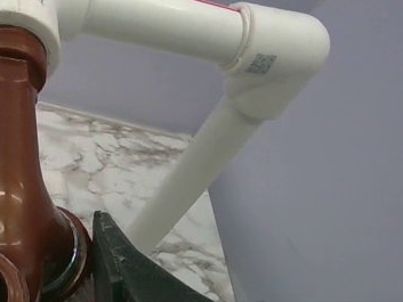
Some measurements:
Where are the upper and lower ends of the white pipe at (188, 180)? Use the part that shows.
(243, 109) and (135, 247)
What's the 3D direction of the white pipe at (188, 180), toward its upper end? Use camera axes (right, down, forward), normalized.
[0.48, -0.66, -0.58]
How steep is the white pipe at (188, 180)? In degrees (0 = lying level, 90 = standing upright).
88 deg
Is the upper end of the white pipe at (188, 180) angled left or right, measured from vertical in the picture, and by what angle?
right by 38 deg
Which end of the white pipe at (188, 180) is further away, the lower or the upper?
the lower end
